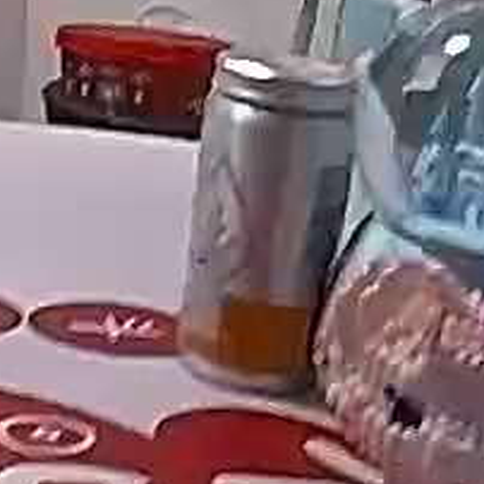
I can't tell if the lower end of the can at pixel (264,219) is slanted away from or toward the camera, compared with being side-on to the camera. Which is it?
away from the camera
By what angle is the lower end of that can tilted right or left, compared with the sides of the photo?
9 deg left
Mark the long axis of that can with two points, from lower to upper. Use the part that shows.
(236,386) and (289,53)
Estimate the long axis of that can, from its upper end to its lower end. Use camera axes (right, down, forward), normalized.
x=-0.16, y=0.96, z=0.24
